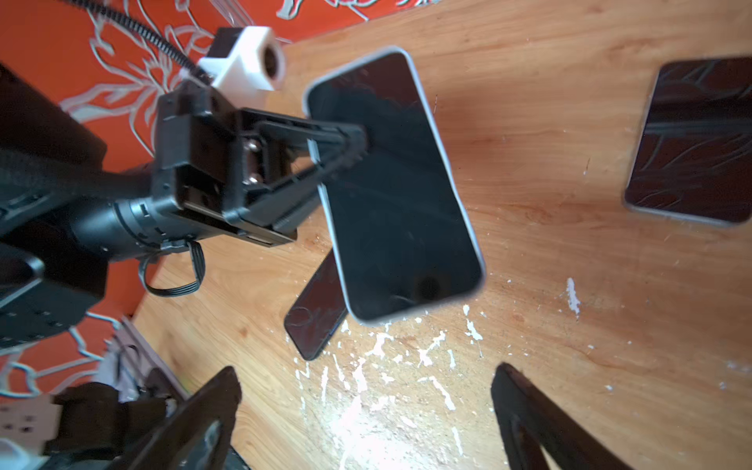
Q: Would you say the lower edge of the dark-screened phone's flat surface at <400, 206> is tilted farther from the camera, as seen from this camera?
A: no
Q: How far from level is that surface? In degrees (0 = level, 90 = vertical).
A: 18 deg
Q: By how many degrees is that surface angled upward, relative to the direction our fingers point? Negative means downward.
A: 39
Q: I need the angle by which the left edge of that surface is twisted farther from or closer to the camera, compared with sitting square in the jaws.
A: farther from the camera by 14 deg
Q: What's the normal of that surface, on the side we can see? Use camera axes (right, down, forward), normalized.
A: [-0.20, -0.19, -0.96]
